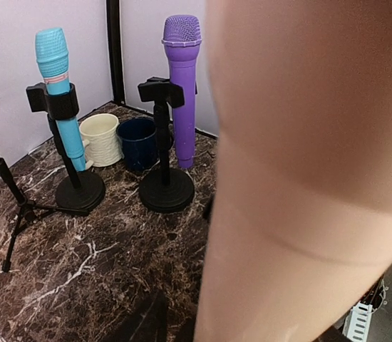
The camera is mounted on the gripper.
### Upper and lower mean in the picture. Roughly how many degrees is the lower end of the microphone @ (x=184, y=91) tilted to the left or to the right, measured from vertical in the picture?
to the right by 1 deg

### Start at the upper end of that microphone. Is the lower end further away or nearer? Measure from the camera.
further away

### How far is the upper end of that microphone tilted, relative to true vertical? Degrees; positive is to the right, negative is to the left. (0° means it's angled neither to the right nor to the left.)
-2

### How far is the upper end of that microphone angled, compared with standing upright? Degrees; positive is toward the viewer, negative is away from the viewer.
3

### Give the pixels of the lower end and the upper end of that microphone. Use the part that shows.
(x=186, y=167) and (x=184, y=15)

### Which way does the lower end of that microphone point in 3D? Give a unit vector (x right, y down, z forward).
(0.01, 0.70, 0.71)

